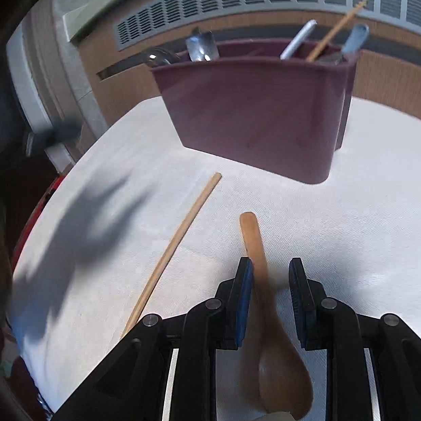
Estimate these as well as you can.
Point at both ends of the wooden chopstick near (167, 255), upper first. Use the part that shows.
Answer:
(220, 173) and (124, 340)
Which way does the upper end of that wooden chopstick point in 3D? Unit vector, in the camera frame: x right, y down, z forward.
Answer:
[0.49, -0.77, 0.41]
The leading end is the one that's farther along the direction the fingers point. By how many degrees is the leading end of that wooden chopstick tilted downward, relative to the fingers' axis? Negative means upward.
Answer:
-41
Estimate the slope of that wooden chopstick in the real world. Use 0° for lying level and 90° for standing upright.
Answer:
0 deg.
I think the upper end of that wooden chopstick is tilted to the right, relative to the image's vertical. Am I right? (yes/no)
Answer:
Yes.
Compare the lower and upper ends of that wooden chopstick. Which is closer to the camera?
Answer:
Lower.
